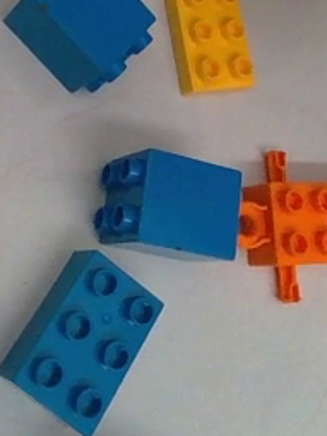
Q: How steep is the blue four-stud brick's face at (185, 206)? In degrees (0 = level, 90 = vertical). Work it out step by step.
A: Normal (right, down, forward): x=0.48, y=-0.05, z=-0.88
Up: x=0.48, y=-0.07, z=-0.88
Result: 1°.
